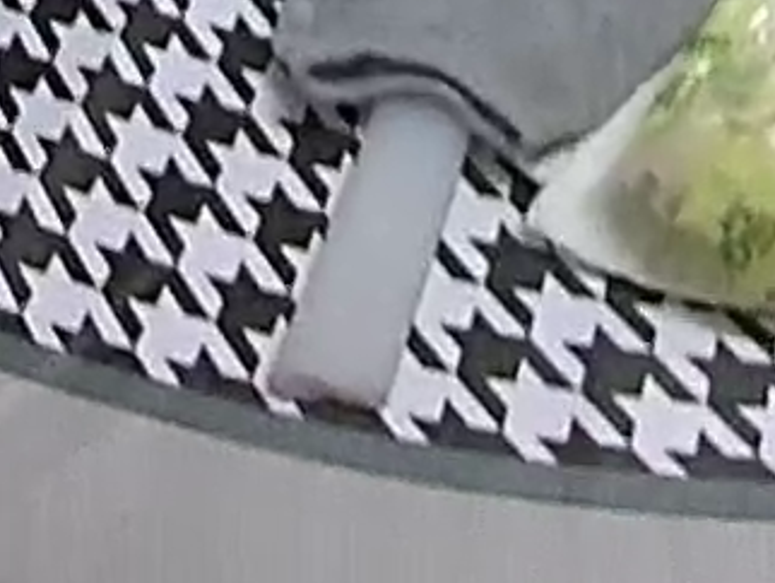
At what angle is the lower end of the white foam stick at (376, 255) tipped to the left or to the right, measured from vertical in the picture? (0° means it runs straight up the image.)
19 degrees to the left
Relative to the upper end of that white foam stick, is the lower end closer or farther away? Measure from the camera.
closer
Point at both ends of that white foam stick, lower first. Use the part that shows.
(319, 410) and (429, 96)
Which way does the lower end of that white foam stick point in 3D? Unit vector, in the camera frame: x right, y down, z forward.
(-0.25, 0.87, -0.43)
